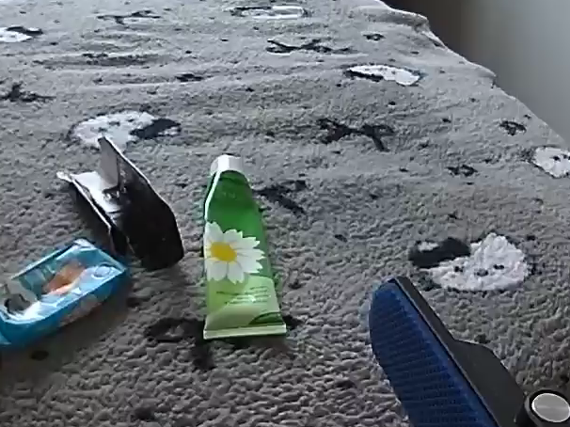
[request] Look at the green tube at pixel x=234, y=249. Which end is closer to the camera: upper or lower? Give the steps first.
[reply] Ends: lower x=245, y=343; upper x=221, y=154
Axis, upper to lower (right, down, forward): [0.17, 0.63, -0.76]
Result: the lower end
